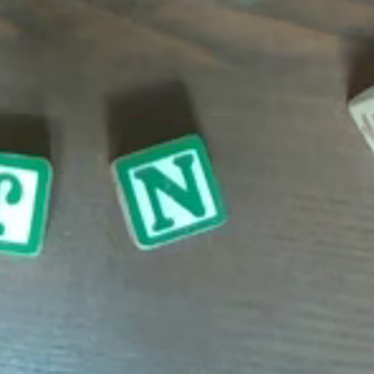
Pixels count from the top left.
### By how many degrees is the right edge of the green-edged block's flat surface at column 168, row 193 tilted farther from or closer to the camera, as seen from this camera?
farther by 6°

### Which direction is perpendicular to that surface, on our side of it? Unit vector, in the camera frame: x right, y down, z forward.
[0.13, -0.02, -0.99]

